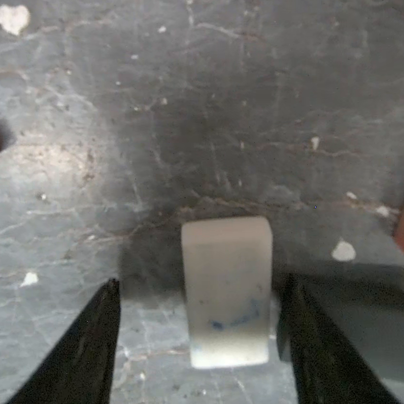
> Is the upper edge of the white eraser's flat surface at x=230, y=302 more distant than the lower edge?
no
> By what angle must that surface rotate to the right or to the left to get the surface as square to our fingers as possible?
turn it 5 degrees left
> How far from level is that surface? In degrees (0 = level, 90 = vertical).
3 degrees
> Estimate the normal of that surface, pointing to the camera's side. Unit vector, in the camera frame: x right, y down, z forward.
x=0.06, y=0.48, z=-0.88
